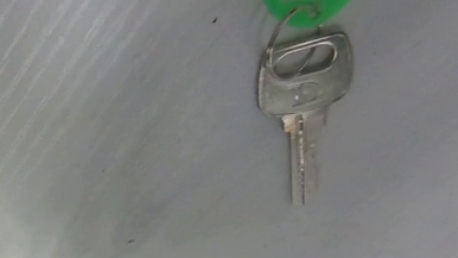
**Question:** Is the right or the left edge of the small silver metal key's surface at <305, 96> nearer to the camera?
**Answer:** Left

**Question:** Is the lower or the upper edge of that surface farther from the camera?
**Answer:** Lower

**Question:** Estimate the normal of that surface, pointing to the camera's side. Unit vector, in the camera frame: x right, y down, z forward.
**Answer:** x=0.29, y=0.41, z=-0.86

